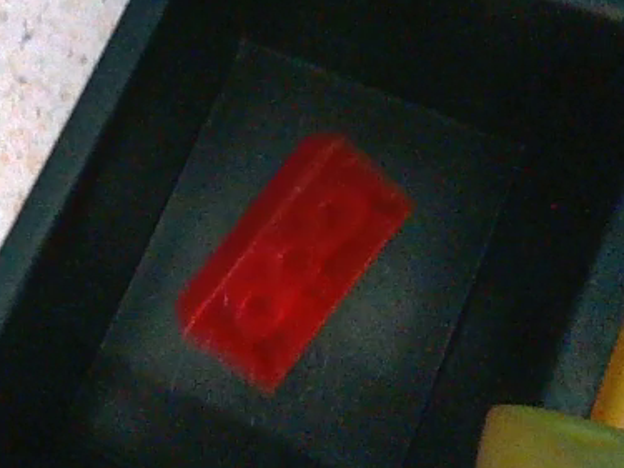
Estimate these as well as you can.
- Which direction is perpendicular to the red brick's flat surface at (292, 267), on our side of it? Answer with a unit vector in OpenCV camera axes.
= (0.11, -0.11, -0.99)
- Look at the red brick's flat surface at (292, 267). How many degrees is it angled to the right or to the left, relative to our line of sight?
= to the right by 5 degrees
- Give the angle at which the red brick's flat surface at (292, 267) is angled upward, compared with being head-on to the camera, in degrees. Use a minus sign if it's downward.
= 4
